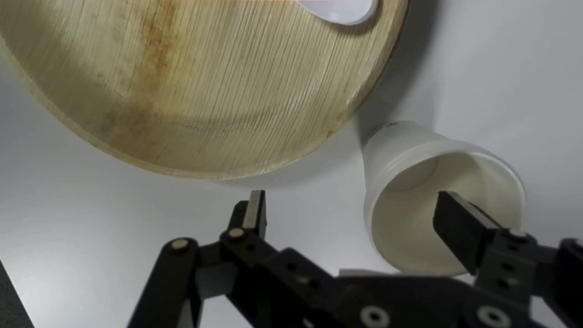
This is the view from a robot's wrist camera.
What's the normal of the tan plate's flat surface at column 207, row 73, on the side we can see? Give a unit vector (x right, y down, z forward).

x=-0.04, y=0.39, z=-0.92

